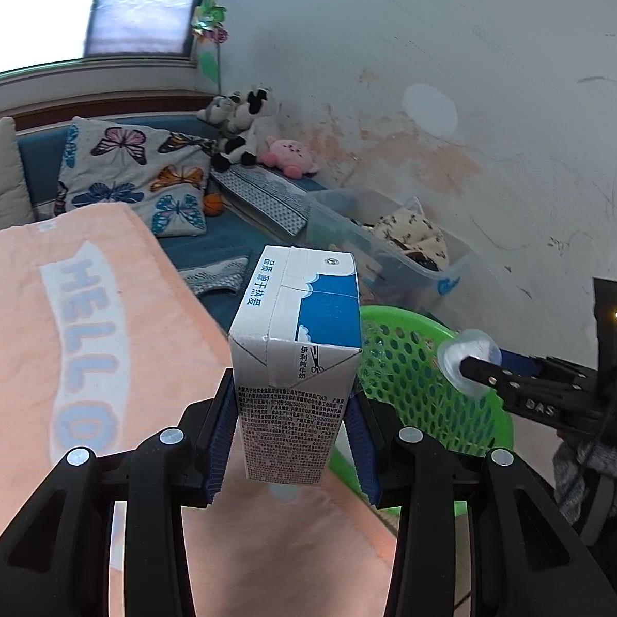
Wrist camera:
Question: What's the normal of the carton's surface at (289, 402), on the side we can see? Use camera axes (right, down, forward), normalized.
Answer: [-0.07, 0.55, -0.83]

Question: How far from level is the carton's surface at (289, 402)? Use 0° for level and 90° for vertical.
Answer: 85°

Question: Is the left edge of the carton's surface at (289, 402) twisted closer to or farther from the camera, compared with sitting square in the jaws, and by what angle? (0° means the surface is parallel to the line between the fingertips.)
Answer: Farther from the camera by 8°

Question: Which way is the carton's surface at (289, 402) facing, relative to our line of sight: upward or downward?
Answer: Downward

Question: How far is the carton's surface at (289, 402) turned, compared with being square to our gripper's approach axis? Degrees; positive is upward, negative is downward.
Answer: -17

